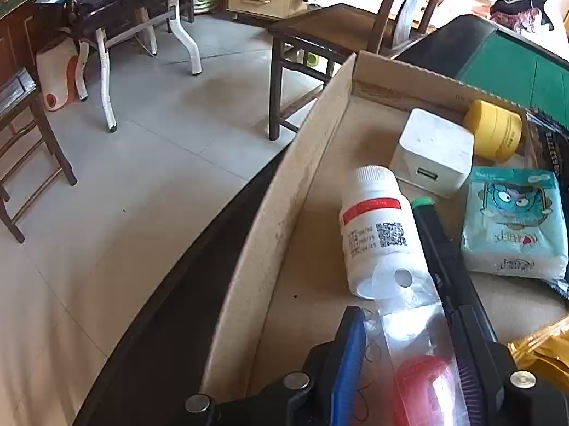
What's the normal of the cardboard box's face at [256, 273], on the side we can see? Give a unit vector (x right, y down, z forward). x=0.92, y=0.11, z=-0.37
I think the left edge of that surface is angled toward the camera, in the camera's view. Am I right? yep
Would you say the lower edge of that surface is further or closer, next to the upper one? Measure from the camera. further
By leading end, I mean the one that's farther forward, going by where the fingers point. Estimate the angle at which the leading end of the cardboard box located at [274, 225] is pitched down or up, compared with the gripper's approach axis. up by 38 degrees
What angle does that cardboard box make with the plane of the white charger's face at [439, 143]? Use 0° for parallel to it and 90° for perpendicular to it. 1 degree
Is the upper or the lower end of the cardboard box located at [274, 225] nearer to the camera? the lower end
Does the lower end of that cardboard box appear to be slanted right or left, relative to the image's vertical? left
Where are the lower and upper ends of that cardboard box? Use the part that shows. [218, 399] and [353, 59]
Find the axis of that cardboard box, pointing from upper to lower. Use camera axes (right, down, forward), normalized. x=-0.32, y=0.77, z=-0.55
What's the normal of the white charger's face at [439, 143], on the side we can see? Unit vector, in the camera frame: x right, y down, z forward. x=0.01, y=-0.59, z=-0.81
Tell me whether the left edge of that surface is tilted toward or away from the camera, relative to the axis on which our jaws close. toward the camera
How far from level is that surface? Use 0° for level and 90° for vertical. 3 degrees
